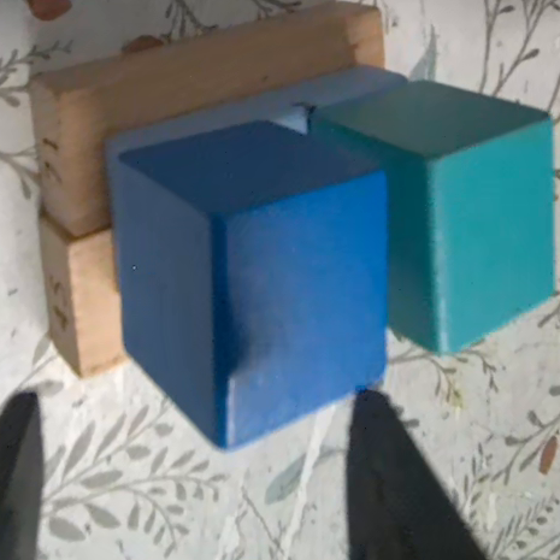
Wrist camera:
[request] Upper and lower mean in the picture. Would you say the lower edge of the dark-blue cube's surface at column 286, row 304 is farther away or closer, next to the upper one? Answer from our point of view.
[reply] farther away
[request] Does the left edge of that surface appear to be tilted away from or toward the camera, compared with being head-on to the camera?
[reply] toward
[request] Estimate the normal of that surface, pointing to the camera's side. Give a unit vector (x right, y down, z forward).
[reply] [0.56, 0.34, -0.75]
